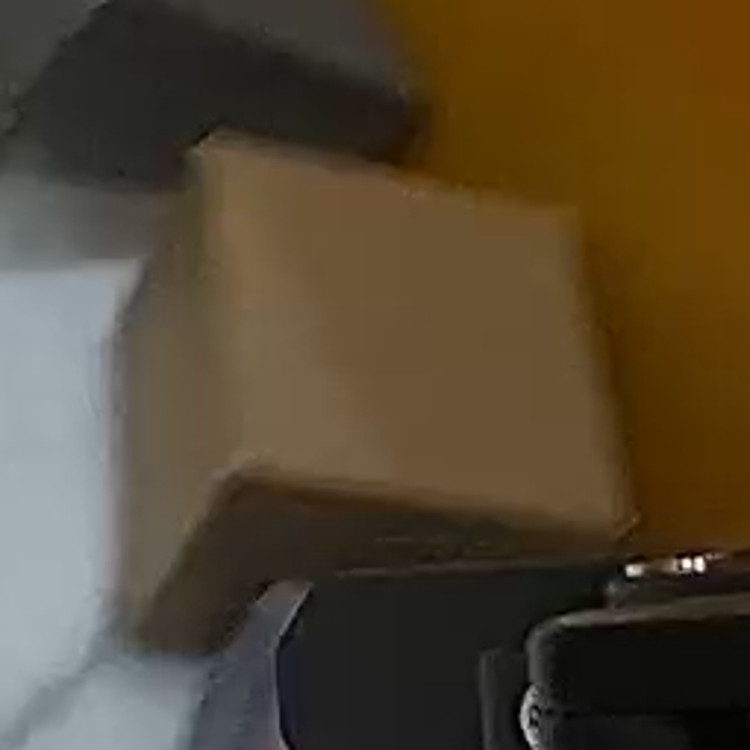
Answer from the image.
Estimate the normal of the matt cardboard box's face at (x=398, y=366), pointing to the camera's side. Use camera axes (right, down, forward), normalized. (0.39, -0.59, -0.71)
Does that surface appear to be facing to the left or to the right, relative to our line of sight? right
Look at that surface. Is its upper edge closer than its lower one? no
